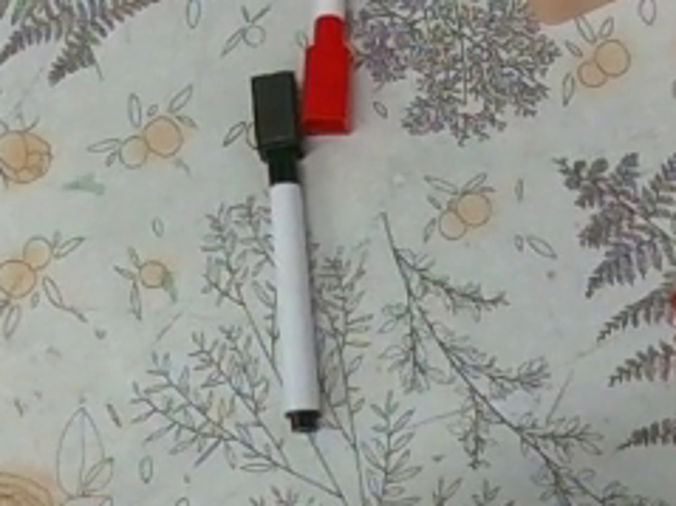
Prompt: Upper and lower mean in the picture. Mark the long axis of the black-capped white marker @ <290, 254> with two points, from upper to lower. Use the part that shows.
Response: <274, 73> and <304, 431>

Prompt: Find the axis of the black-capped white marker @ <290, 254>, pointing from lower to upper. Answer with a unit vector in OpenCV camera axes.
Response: x=-0.09, y=-0.95, z=0.30

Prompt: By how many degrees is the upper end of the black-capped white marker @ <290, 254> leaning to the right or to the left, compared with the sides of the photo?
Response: 5 degrees left.

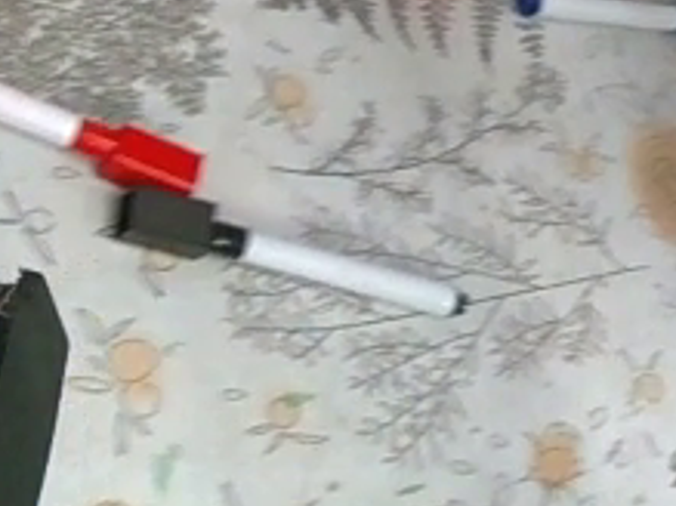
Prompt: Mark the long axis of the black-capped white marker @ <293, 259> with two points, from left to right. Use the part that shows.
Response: <116, 208> and <466, 308>

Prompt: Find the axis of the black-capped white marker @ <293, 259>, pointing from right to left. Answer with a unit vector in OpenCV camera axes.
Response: x=-0.85, y=-0.25, z=-0.46

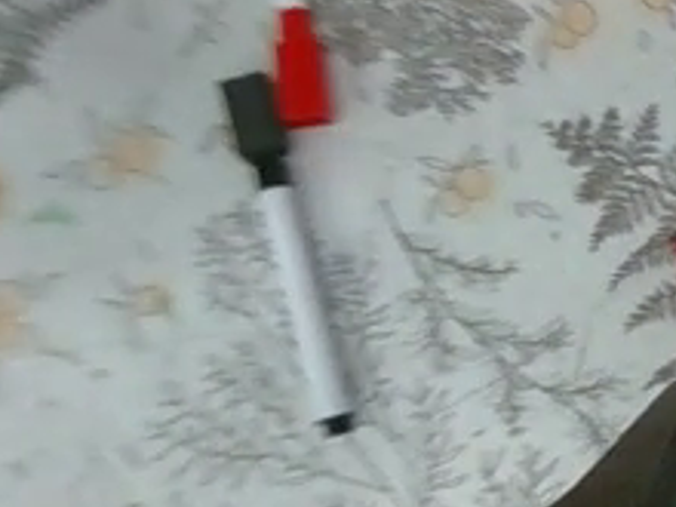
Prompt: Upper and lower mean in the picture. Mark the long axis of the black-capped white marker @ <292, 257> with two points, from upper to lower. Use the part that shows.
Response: <245, 76> and <338, 435>

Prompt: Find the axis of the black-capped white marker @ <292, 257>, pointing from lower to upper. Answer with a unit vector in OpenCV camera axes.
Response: x=-0.24, y=-0.95, z=0.20

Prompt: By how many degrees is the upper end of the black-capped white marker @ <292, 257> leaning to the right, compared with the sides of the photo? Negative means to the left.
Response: -15

